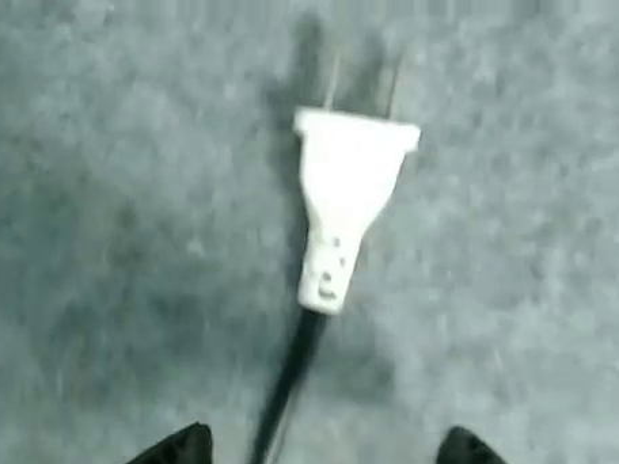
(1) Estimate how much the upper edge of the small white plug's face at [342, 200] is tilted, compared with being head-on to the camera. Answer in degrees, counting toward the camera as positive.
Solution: 0
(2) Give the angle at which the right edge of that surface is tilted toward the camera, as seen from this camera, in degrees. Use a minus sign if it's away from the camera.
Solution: -4
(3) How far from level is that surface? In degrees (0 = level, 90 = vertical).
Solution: 3 degrees
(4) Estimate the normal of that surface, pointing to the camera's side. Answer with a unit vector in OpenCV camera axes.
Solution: x=0.02, y=0.04, z=-1.00
